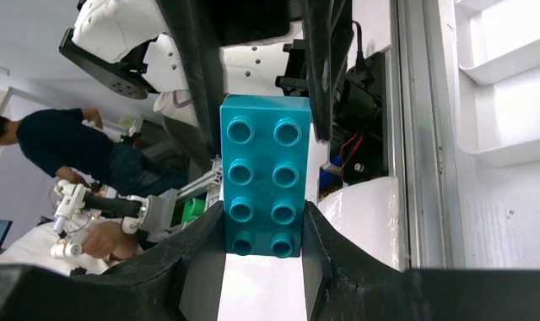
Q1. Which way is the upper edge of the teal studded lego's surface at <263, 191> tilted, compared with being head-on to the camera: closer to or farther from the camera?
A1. closer to the camera

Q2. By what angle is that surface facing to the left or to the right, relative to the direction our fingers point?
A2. 2 deg to the left

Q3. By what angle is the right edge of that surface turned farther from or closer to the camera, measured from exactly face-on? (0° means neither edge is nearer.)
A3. 4 deg closer to the camera

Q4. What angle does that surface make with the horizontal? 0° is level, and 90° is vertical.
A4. 68 deg

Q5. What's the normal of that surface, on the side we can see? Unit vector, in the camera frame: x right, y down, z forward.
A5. x=-0.05, y=0.37, z=-0.93

